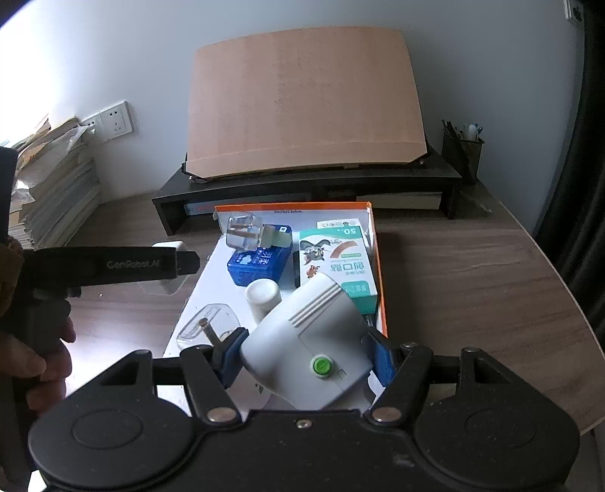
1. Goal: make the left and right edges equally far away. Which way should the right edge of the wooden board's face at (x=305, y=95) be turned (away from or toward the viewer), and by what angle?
turn it away from the viewer by 5°
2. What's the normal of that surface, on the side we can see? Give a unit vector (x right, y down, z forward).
[-0.08, 0.08, -0.99]
